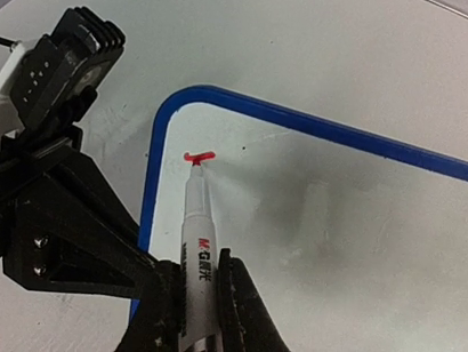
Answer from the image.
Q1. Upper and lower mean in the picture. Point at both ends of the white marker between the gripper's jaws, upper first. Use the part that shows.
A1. (197, 152) and (200, 351)

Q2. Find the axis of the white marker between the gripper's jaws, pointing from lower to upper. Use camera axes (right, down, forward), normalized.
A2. x=-0.09, y=-0.53, z=0.84

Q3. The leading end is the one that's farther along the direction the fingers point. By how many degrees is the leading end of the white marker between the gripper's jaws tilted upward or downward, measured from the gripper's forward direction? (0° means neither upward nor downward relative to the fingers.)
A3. Down by 8 deg

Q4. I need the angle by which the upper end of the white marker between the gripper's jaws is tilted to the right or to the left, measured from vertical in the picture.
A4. Left by 1 deg

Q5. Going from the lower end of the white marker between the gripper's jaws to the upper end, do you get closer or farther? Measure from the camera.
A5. Farther

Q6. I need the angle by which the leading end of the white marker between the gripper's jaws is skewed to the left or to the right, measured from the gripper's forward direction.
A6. 0 deg

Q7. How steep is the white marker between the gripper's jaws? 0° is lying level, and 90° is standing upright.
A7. 31 deg

